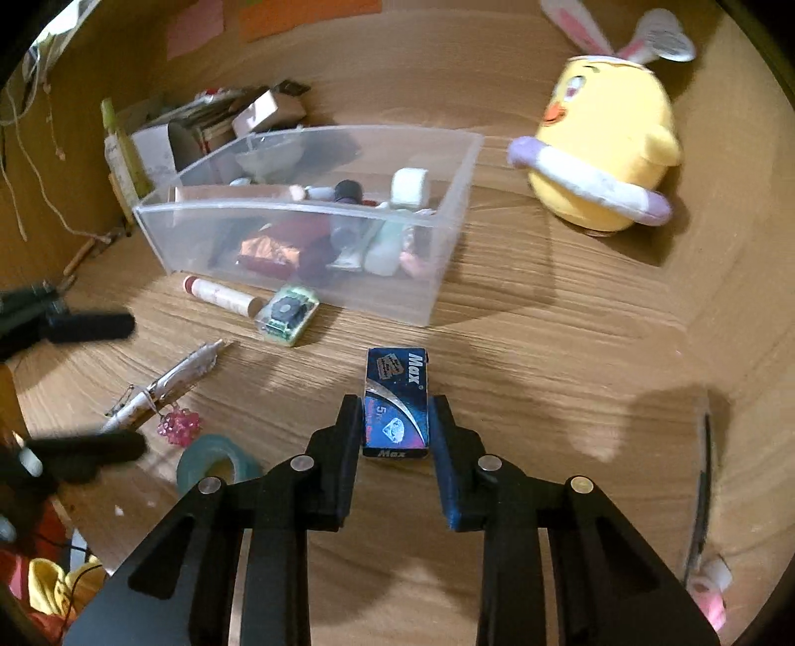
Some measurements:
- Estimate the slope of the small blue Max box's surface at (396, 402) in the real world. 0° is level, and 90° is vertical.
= 6 degrees
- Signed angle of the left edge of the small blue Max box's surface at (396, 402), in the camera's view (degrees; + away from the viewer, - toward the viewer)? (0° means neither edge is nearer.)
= -1
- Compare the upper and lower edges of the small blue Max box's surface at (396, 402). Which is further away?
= Upper
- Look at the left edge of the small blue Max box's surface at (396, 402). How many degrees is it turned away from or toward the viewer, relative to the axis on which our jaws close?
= 0 degrees
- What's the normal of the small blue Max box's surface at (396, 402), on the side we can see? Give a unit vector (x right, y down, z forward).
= [0.02, -0.59, -0.81]
